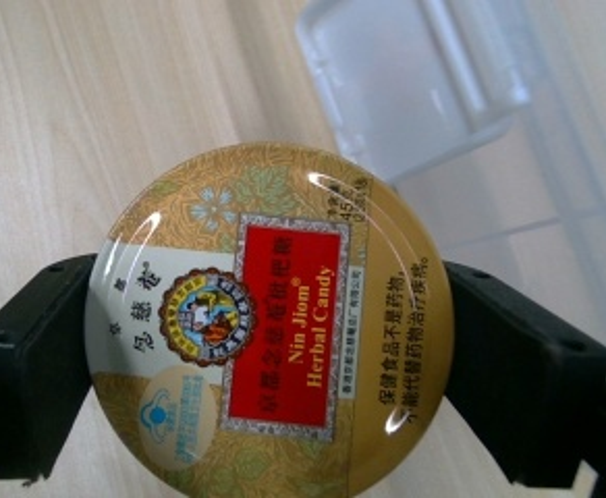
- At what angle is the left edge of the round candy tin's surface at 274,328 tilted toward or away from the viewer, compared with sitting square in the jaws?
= Away from the viewer by 4 deg.
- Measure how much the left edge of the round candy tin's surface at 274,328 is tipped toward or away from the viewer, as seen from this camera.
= Toward the viewer by 4 deg.
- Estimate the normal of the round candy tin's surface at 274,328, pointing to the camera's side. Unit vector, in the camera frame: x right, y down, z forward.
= (0.14, -0.02, -0.99)
